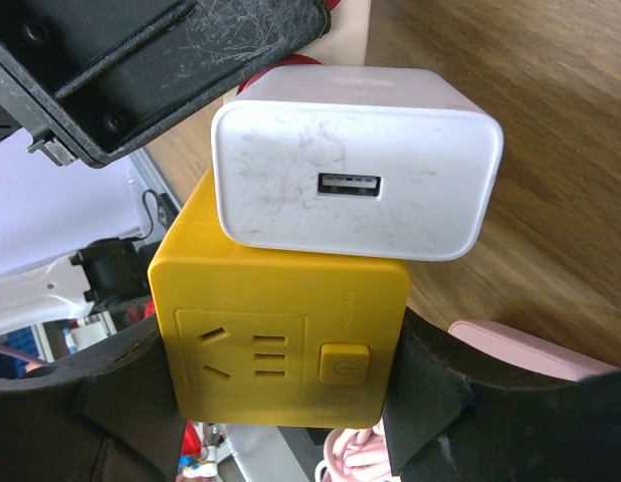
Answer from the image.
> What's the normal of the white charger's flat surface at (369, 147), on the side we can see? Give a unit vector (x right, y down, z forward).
x=-0.05, y=0.46, z=-0.89
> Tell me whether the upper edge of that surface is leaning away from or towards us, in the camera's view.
Towards us.
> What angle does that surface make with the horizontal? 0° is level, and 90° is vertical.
49°.
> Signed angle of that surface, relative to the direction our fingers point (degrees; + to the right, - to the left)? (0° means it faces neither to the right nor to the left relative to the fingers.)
-5
